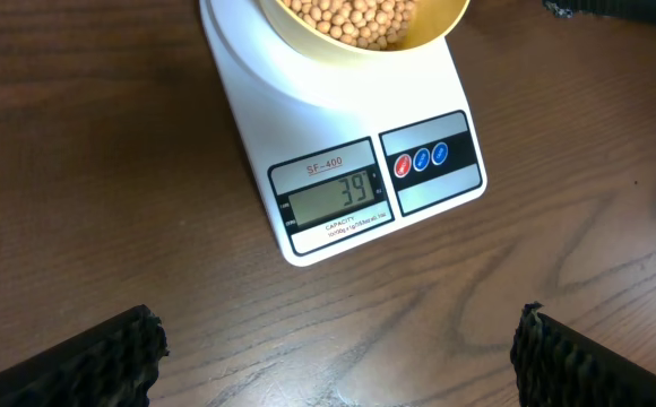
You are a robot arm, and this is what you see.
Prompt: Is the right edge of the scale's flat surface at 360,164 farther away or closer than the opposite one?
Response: Farther away

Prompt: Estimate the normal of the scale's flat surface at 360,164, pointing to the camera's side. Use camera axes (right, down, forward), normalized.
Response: (0.28, -0.01, -0.96)

